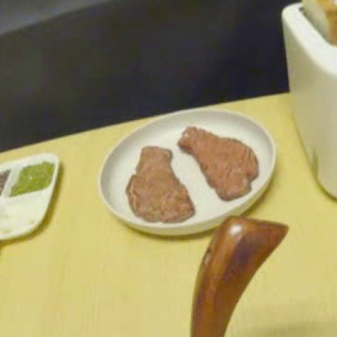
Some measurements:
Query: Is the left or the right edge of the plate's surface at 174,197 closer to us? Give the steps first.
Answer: Normal (right, down, forward): (-0.27, -0.71, -0.65)
Result: the right edge
